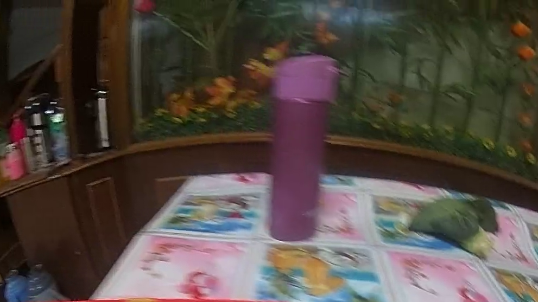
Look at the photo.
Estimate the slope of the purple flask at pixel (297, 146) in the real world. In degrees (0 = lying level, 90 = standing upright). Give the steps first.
Ends: upper (304, 54); lower (292, 241)
Axis, lower to upper (right, down, forward): (0.00, -0.97, -0.22)
Up: (0.05, -0.98, -0.20)
Result: 87°.
